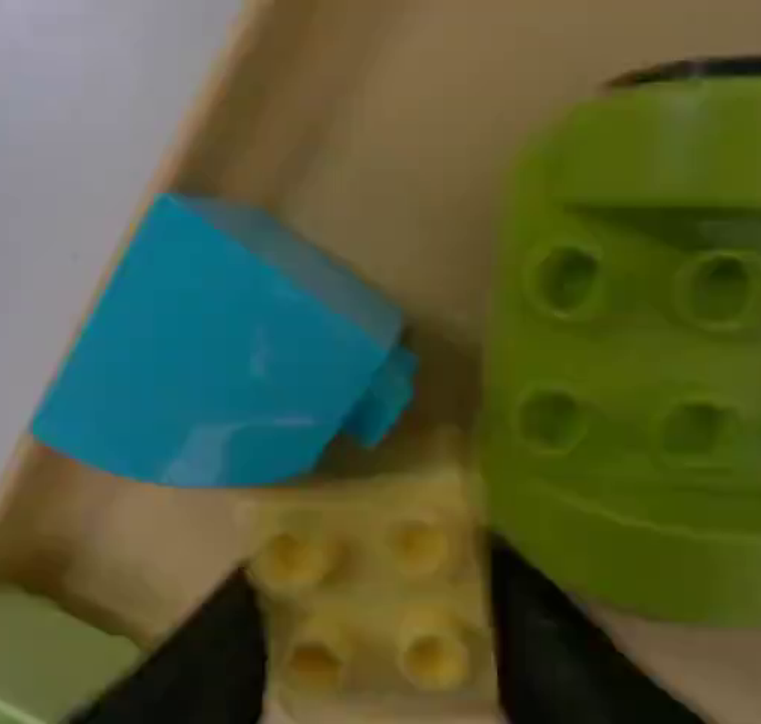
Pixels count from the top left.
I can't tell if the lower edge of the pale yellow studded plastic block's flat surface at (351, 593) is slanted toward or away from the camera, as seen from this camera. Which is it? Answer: Away from the camera
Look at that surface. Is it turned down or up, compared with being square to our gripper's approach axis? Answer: Up
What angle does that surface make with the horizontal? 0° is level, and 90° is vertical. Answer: 8°
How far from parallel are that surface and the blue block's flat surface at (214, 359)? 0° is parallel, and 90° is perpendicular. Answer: 7°
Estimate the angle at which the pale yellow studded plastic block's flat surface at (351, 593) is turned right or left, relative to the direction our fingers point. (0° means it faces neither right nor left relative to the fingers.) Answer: Right by 1°
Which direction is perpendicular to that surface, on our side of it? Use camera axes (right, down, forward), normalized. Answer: (0.01, 0.10, -0.99)
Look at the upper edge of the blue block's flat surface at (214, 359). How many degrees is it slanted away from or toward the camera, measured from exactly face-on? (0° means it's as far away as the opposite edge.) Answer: Toward the camera by 11°
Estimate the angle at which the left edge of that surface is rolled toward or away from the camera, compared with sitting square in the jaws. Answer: Away from the camera by 3°
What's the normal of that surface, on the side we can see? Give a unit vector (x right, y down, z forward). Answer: (-0.06, 0.19, -0.98)
